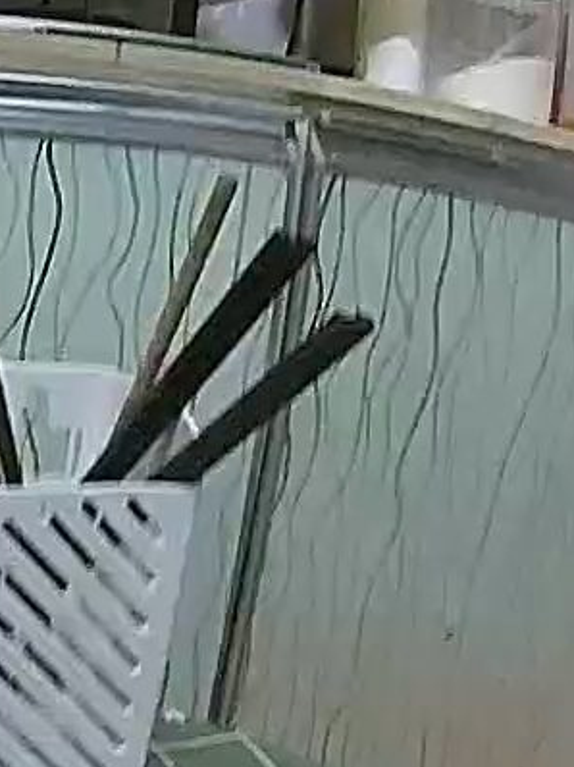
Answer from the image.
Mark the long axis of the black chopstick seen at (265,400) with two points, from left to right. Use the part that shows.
(164,488) and (364,312)

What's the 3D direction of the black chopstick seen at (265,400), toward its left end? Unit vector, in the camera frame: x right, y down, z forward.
(-0.71, 0.63, 0.31)

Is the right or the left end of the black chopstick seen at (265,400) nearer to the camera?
Right.

